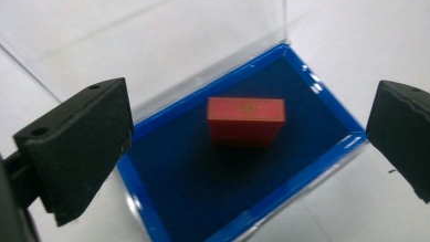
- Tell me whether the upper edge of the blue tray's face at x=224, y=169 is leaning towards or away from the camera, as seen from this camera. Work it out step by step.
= Normal (right, down, forward): (-0.05, -0.36, -0.93)
Result: away
